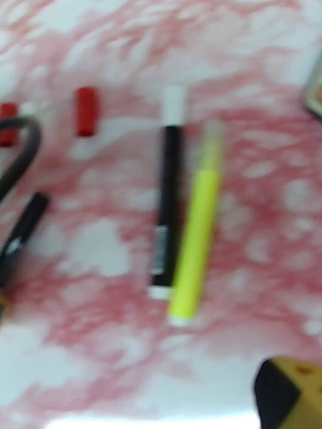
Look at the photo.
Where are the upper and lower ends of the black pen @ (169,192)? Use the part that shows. (175,85) and (160,299)
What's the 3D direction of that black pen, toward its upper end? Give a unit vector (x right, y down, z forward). (0.08, -0.98, 0.18)
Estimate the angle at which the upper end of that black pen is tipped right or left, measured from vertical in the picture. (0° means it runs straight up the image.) 4° right.
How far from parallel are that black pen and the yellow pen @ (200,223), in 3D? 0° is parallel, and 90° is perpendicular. 7°.
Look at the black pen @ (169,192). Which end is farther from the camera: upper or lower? The upper end.
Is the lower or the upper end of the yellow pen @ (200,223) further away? The upper end.
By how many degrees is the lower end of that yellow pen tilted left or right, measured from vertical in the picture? 10° left.
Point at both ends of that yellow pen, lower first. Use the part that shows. (178,326) and (216,120)
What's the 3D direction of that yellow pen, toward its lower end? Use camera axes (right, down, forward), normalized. (-0.19, 0.97, -0.14)
